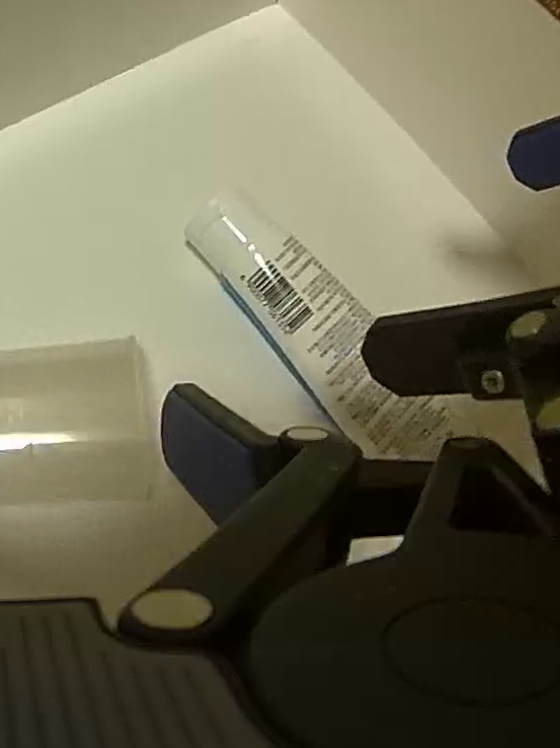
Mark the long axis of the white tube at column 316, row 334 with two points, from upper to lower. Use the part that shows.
column 211, row 199 and column 413, row 473
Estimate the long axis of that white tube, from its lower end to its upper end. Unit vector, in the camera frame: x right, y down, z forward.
x=-0.60, y=-0.80, z=-0.05
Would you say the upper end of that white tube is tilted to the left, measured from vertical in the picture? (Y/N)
Y
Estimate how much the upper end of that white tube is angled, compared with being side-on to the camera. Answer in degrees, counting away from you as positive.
-2
